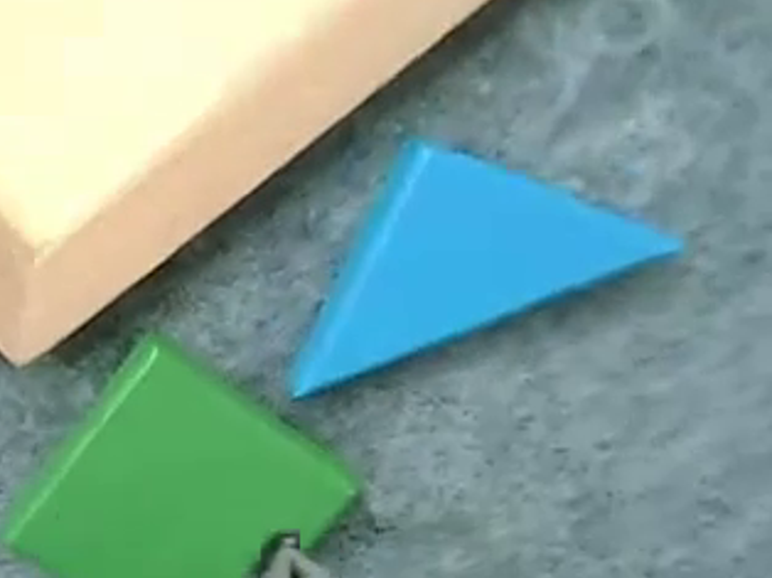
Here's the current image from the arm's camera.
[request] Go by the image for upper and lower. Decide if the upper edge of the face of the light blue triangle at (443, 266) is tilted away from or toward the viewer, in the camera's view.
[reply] Toward.
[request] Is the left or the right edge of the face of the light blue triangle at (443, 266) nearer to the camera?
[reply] The left edge.
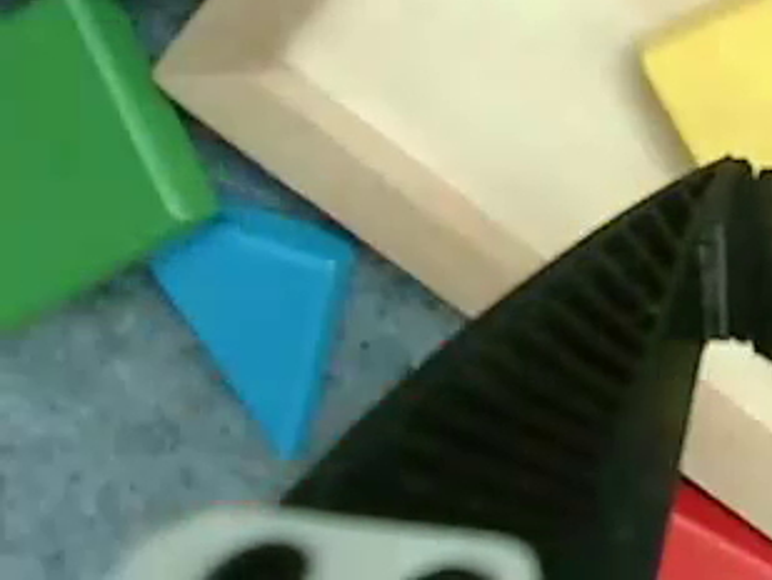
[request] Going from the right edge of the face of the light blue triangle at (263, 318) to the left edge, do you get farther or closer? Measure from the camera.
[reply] Farther.
